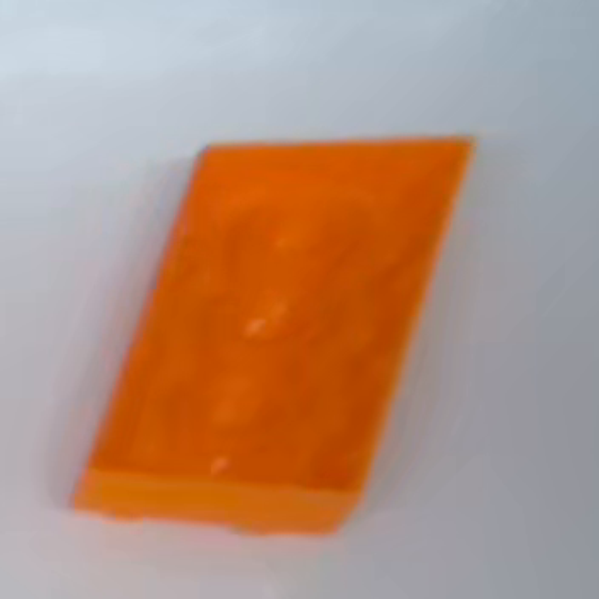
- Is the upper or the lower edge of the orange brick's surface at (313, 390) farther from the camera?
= upper
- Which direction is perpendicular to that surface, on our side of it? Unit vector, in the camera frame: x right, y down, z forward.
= [0.14, -0.63, -0.76]
